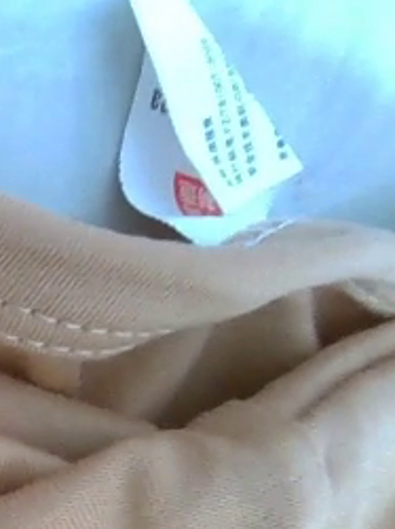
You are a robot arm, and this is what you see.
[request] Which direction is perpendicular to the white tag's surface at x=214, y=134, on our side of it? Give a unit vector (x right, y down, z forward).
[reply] x=0.74, y=0.07, z=-0.67
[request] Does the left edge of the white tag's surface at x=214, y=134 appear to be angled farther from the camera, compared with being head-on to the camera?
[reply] no
